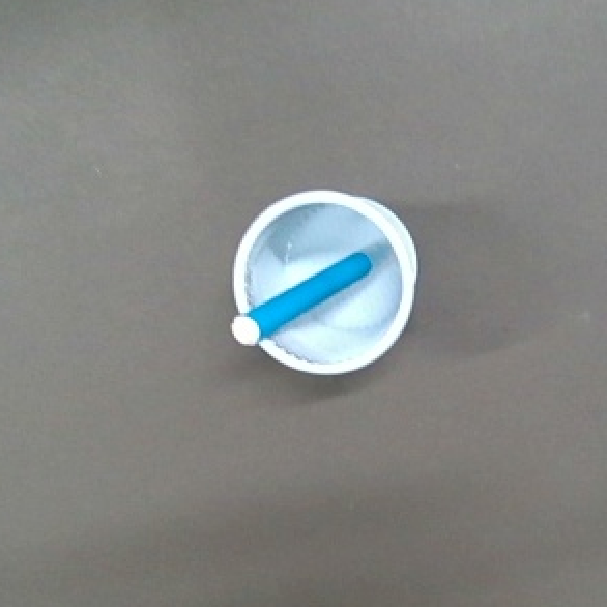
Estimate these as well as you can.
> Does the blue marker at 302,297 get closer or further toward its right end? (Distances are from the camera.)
Further.
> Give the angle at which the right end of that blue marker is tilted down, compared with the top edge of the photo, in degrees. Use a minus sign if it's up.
-30
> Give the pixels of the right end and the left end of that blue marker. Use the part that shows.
370,258 and 235,337
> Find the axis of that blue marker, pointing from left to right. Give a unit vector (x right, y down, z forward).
x=0.65, y=-0.39, z=0.65
